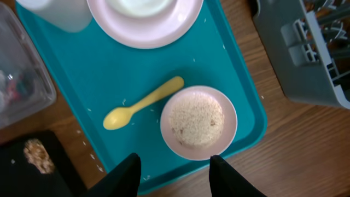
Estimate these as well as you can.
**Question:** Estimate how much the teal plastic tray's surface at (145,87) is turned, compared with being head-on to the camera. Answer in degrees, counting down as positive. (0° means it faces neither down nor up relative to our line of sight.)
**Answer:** 5

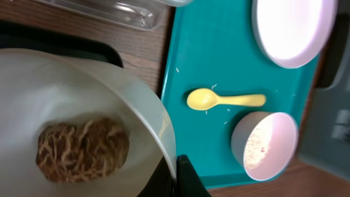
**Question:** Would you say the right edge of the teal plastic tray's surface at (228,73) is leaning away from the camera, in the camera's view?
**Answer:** Yes

